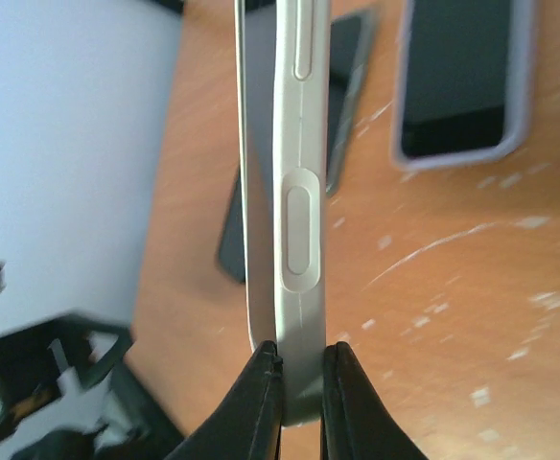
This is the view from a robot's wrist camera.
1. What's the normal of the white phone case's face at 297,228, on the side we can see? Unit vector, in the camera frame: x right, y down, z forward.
[0.05, 0.12, -0.99]
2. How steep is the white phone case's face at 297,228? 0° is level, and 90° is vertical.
60 degrees.
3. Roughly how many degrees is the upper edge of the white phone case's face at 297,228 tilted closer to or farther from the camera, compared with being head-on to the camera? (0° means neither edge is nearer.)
7 degrees closer.
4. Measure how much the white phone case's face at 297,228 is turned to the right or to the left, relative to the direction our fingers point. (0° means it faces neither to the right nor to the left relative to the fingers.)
7 degrees right.
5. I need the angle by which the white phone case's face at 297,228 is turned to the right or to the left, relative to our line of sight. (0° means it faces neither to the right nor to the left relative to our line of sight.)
6 degrees right.
